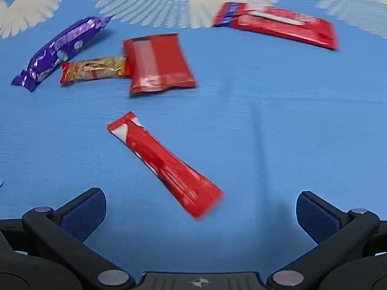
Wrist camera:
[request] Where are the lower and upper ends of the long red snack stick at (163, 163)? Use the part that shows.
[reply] (211, 209) and (117, 115)
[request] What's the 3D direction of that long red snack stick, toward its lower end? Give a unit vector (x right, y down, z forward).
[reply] (0.66, 0.58, -0.48)
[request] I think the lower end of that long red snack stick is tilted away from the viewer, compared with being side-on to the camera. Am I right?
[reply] No.
